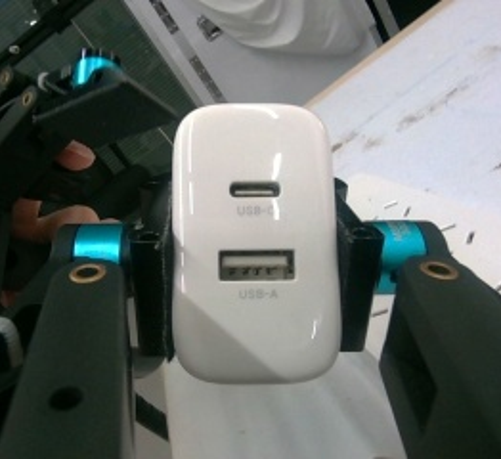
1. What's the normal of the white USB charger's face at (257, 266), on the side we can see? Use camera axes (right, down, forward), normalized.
[0.07, -0.15, -0.99]
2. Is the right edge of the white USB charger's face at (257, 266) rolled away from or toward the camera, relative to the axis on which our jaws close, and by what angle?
toward by 3°
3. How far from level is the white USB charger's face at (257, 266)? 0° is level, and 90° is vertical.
60°
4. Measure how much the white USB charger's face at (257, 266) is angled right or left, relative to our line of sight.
right by 5°
